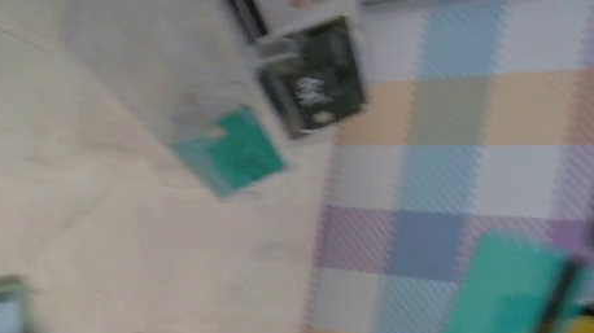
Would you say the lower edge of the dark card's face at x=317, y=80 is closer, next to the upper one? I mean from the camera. No.
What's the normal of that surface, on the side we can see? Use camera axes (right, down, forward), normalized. [0.30, 0.80, -0.51]
